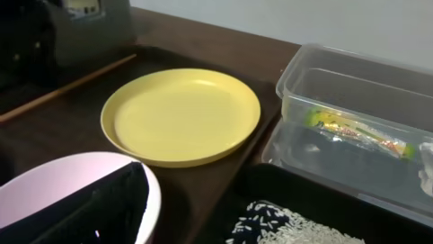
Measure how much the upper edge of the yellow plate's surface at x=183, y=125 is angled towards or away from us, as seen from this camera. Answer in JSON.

{"direction": "away", "degrees": 50}

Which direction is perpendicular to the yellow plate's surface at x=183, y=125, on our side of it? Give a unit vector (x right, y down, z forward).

x=-0.01, y=-0.77, z=-0.64

